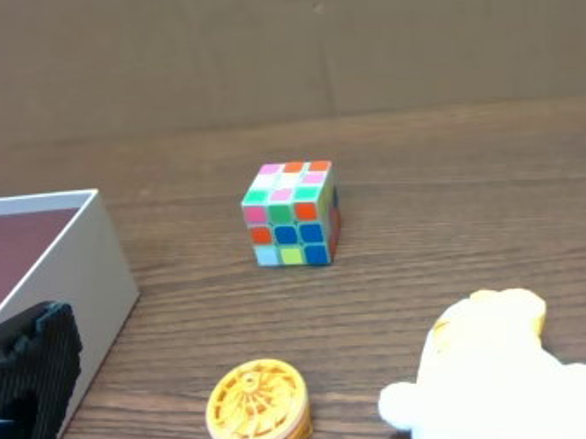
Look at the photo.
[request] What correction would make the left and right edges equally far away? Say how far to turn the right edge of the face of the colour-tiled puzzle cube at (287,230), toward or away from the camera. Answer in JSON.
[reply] {"turn": "away", "degrees": 16}
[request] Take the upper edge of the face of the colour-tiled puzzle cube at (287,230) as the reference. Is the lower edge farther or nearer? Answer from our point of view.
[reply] farther
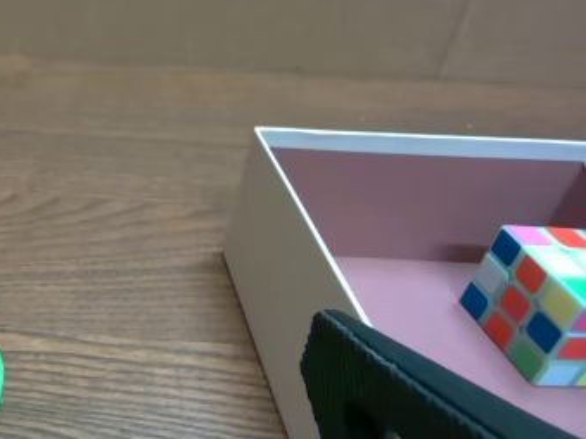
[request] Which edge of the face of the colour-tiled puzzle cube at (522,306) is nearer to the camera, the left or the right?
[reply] right
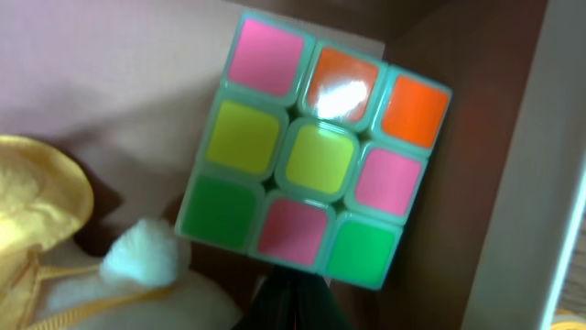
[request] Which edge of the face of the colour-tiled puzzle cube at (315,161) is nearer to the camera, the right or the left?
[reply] left
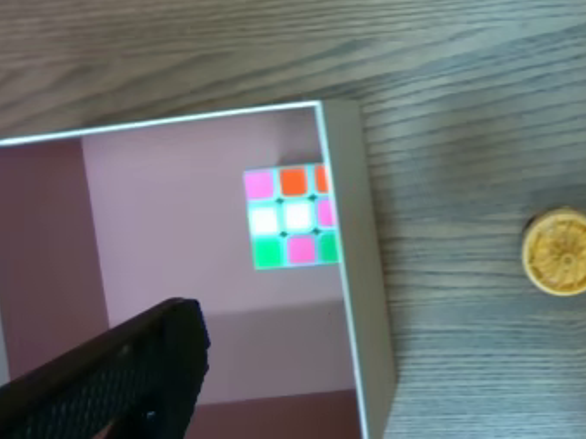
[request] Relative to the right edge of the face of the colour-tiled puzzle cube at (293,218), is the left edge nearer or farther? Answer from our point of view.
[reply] farther
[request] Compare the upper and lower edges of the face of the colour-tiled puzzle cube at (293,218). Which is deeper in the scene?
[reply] lower
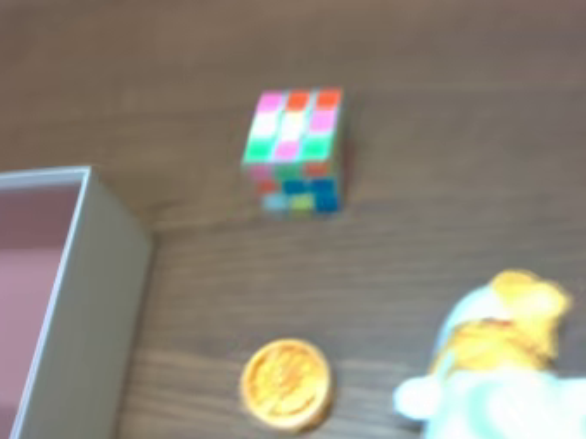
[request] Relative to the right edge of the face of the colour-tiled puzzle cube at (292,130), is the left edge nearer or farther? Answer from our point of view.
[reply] farther
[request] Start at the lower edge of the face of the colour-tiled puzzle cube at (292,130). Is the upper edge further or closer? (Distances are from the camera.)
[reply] further
